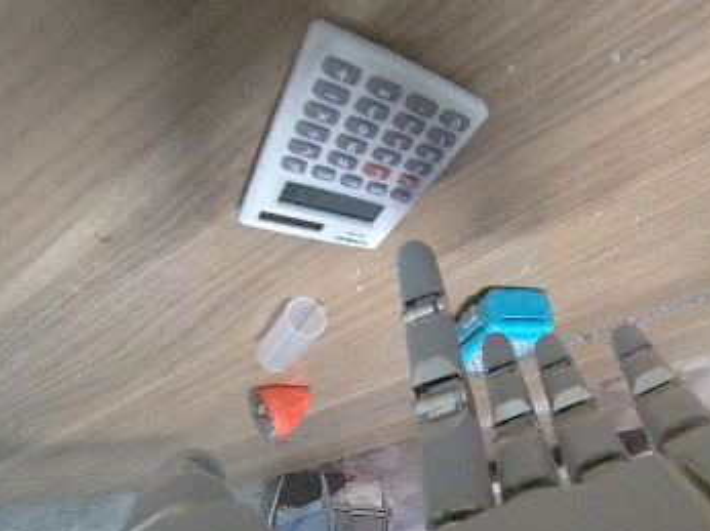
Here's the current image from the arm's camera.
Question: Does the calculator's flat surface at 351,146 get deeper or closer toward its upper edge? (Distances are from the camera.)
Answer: Closer.

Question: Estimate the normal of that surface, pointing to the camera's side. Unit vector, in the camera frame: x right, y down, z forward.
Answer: x=0.08, y=0.89, z=-0.45

